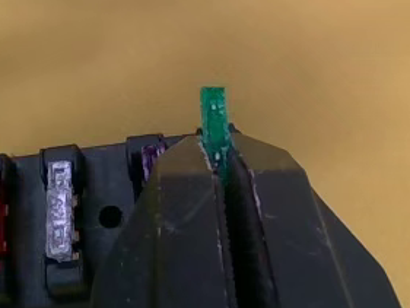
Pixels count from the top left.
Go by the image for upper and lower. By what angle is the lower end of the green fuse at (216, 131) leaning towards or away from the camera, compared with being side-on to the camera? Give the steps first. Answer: Ends: lower (219, 176); upper (213, 86)
Axis, upper to lower (right, down, forward): (0.03, 0.72, -0.69)
Result: 46° towards the camera.
